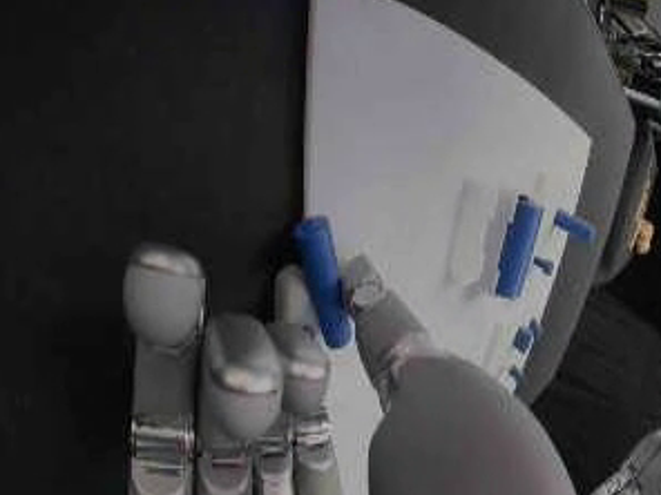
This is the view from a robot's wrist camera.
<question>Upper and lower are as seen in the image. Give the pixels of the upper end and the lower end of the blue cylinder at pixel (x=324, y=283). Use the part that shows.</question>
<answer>(x=307, y=218) and (x=340, y=347)</answer>
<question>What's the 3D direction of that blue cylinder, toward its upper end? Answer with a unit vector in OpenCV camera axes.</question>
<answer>(-0.25, -0.88, -0.41)</answer>
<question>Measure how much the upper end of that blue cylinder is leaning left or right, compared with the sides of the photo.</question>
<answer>14 deg left</answer>
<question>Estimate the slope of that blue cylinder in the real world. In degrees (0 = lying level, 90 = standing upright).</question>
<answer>4 deg</answer>
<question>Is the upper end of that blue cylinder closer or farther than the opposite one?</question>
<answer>closer</answer>
